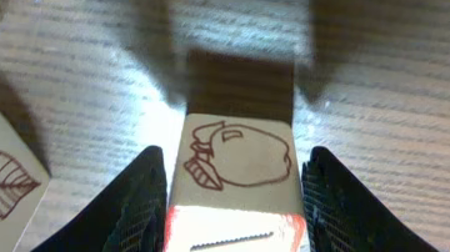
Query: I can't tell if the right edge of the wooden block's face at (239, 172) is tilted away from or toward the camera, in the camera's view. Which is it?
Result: Away from the camera
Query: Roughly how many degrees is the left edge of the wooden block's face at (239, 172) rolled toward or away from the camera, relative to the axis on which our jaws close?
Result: Toward the camera by 7 degrees
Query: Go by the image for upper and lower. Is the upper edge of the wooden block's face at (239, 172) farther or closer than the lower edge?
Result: Farther
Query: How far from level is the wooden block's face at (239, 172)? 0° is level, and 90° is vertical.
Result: 89 degrees
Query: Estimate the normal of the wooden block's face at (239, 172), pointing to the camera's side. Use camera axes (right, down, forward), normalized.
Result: (0.12, -0.75, -0.65)
